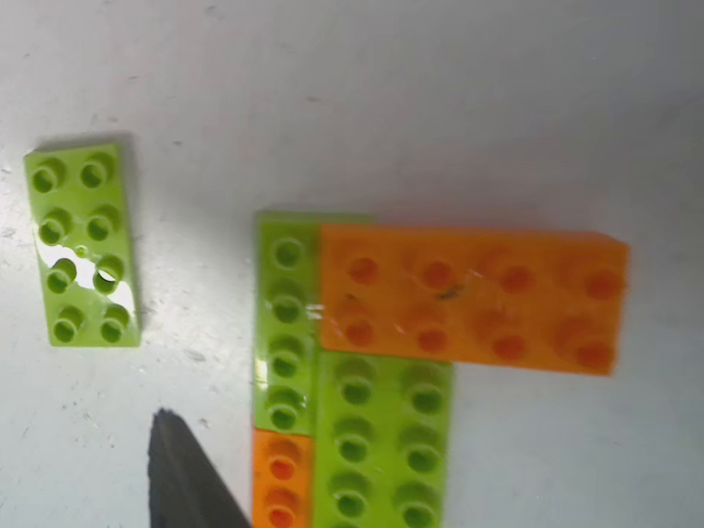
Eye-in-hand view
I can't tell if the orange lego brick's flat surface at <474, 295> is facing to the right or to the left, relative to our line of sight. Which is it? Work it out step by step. Normal (right, down, forward): x=0.37, y=0.31, z=-0.88
Result: right
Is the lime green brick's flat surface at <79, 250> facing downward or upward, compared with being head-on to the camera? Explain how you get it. Normal (right, down, forward): x=0.28, y=0.36, z=-0.89
Result: down
